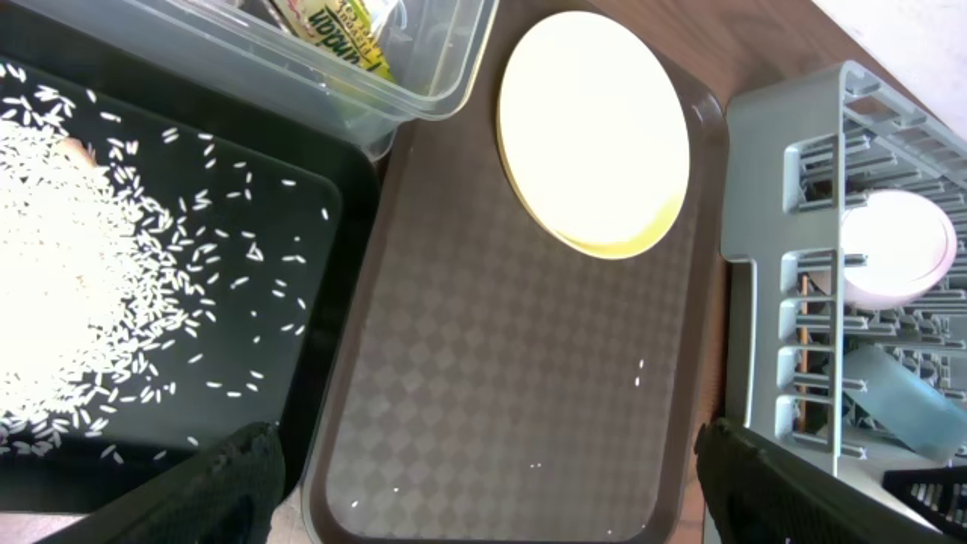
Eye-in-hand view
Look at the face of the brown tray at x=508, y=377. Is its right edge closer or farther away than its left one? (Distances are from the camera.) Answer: farther away
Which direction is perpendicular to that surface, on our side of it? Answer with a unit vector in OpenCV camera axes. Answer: (0.48, -0.05, -0.87)
